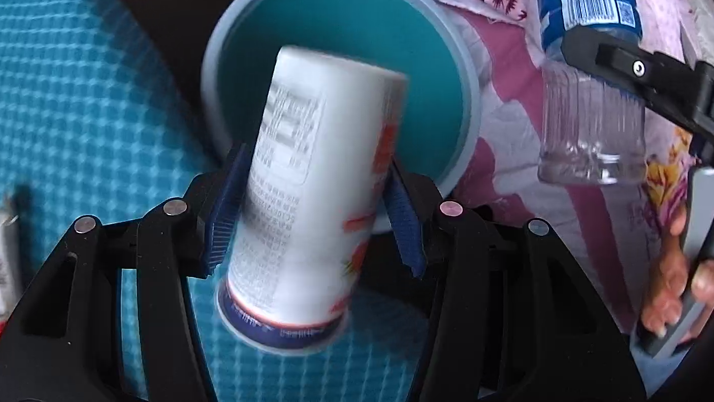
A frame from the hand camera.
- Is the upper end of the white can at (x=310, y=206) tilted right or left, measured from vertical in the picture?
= Right.
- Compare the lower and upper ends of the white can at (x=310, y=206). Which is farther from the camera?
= The lower end.
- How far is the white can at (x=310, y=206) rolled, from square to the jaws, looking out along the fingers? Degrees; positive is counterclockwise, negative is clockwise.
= -14
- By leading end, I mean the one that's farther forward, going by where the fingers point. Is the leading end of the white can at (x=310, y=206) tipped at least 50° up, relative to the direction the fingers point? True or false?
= True.
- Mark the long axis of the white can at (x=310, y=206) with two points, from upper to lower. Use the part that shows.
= (x=344, y=57) and (x=272, y=350)
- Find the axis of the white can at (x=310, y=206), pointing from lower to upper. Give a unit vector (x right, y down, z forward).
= x=0.22, y=-0.95, z=-0.20
